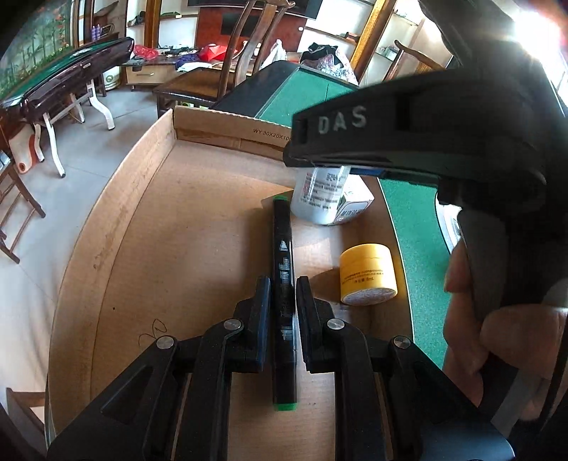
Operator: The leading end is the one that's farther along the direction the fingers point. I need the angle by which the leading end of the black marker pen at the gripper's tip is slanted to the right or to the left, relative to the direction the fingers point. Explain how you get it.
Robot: Ends: upper (281, 194); lower (284, 410)
Axis, lower to upper (right, down, forward): (-0.01, -0.79, 0.62)
Fingers: (-0.02, -0.26, 0.97)
Result: 0°
